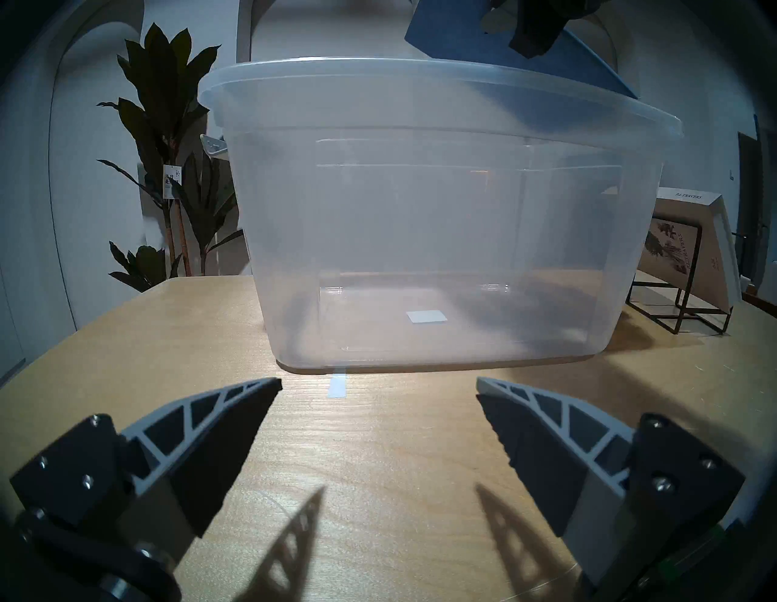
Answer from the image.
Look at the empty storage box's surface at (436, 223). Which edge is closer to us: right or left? Left.
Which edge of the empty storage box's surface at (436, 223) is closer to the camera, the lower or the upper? Upper.
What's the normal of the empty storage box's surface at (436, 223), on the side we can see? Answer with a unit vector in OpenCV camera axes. x=0.10, y=0.44, z=-0.89
